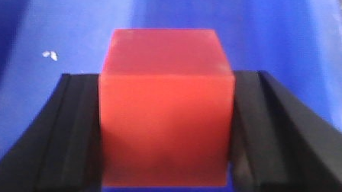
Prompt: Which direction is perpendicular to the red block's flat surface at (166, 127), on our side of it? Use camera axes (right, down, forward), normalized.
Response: (0.07, 0.51, -0.86)

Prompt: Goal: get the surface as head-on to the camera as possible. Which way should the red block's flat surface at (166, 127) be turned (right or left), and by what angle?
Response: turn it left by 4 degrees

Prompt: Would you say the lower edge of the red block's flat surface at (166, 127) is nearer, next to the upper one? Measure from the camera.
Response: no

